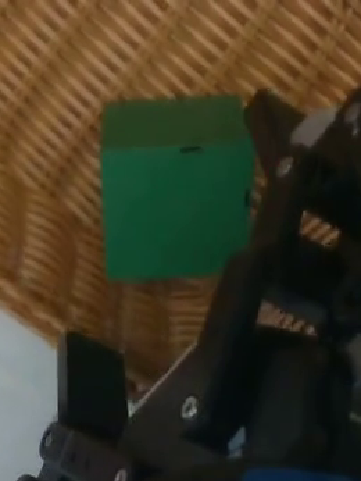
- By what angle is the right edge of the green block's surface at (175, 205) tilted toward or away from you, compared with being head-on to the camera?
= 1° away from me
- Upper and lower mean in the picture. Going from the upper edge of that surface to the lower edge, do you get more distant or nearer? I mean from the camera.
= More distant
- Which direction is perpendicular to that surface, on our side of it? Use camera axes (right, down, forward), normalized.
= x=0.01, y=0.48, z=-0.88
